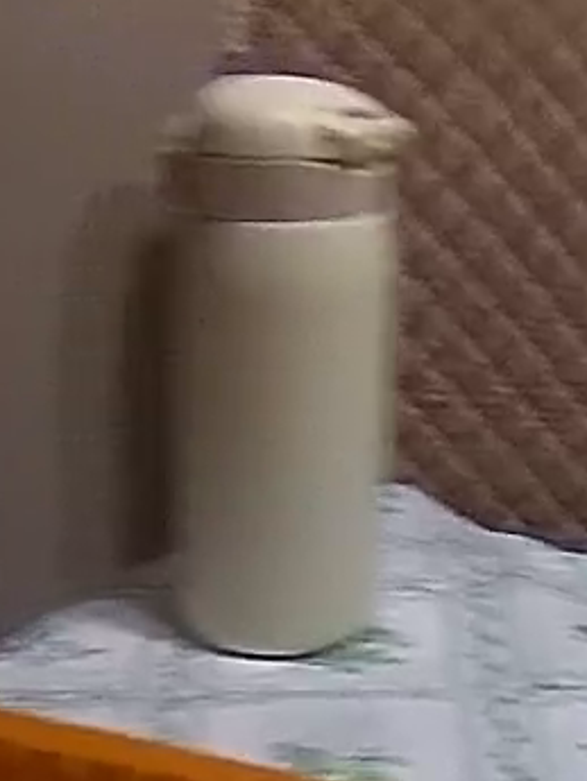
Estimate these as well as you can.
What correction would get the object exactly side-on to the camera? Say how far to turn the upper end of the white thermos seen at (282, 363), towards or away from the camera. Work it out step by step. Ends: upper (287, 74); lower (282, 655)
Axis, lower to upper (right, down, forward): (0.00, -0.95, -0.31)
Result: Turn it away from the camera by 17°.
